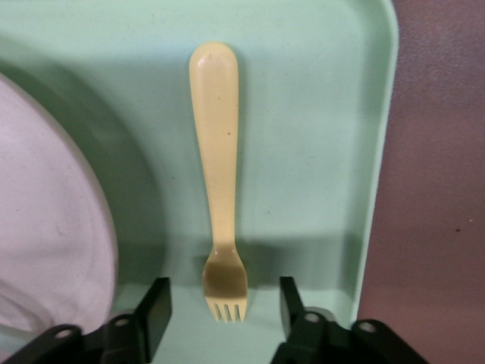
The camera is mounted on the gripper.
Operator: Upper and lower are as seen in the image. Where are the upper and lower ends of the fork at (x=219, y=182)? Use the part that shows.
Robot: (x=212, y=42) and (x=227, y=322)
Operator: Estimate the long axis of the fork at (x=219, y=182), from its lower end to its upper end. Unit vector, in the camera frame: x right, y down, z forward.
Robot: x=-0.02, y=-0.93, z=-0.36
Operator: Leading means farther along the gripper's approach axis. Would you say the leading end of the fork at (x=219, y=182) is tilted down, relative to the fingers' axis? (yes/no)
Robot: yes
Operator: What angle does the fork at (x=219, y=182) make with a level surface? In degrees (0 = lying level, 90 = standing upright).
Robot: 2°
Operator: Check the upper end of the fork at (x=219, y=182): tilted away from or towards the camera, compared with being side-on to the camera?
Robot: towards
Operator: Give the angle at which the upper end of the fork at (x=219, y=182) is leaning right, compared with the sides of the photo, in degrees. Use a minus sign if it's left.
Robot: -3
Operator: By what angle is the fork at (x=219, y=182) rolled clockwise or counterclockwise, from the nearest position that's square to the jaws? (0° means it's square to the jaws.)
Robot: 0°
